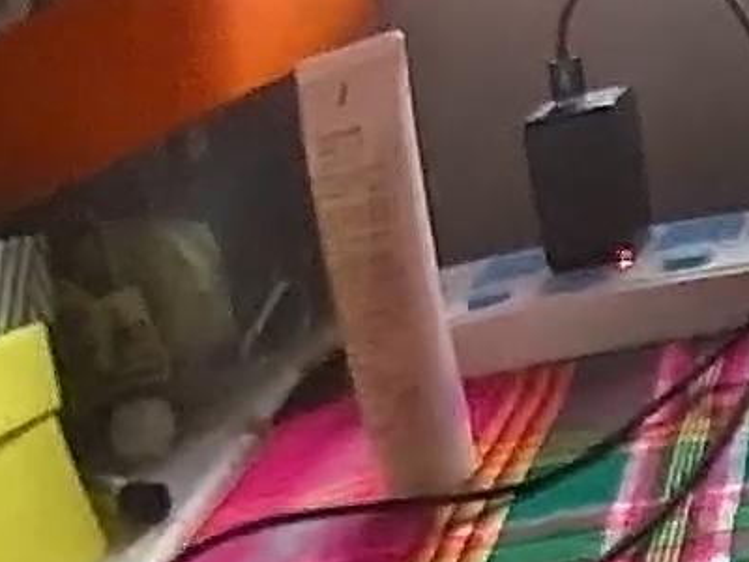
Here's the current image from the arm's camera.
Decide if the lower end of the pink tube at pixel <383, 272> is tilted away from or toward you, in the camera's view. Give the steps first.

Ends: lower <438, 501>; upper <350, 41>
Axis, upper to lower (right, down, forward): [0.27, 0.95, 0.17]
Result: away from me

